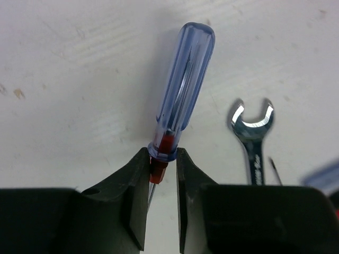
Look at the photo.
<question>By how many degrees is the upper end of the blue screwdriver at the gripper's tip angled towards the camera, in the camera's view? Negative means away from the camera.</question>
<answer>24</answer>
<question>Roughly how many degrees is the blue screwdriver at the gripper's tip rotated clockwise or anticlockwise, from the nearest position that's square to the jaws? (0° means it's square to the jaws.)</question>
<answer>19° clockwise.</answer>
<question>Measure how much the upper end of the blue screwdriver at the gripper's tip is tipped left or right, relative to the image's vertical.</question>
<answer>18° right.</answer>
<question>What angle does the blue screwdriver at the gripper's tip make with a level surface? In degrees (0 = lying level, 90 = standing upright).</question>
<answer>0°.</answer>
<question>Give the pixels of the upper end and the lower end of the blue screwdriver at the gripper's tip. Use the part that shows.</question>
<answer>(203, 24) and (145, 204)</answer>
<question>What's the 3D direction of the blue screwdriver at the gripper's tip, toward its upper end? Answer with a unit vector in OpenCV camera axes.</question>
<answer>x=0.28, y=-0.88, z=-0.38</answer>
